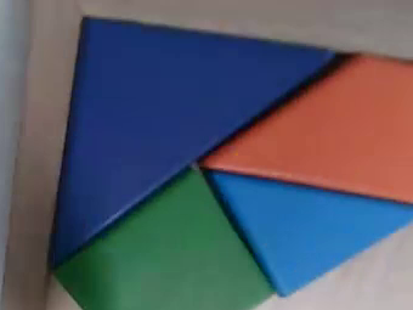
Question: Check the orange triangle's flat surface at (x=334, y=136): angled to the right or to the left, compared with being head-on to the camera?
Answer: To the right.

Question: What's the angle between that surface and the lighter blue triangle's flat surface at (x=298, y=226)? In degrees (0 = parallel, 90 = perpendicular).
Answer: 3 degrees.

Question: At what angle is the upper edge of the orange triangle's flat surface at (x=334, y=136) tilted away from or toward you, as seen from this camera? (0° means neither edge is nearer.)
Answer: 0 degrees.

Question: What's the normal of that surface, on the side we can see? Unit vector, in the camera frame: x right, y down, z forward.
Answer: (0.32, 0.01, -0.95)

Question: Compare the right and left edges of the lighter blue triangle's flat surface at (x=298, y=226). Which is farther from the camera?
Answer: The right edge.

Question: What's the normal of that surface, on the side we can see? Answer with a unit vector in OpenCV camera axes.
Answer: (0.31, 0.06, -0.95)

